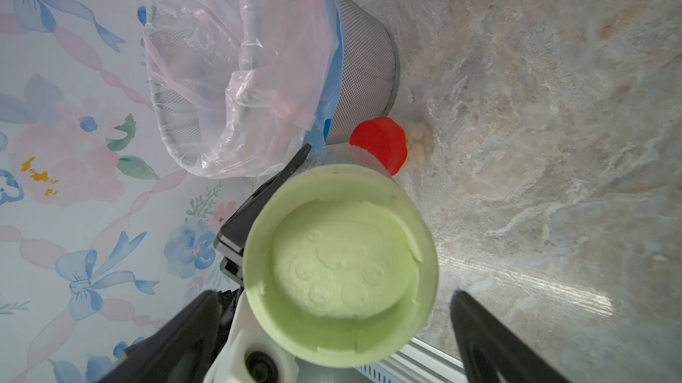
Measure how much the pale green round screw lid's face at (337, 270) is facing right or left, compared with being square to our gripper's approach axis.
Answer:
Left by 5 deg.
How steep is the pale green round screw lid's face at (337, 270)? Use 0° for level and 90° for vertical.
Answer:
35 deg.
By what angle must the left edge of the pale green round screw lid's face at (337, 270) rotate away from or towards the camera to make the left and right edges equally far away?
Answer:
Turn it towards the camera by 6 deg.
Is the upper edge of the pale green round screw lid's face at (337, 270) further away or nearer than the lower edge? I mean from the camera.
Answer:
Nearer.
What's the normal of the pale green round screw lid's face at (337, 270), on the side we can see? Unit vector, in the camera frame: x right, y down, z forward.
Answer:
x=-0.08, y=0.26, z=-0.96
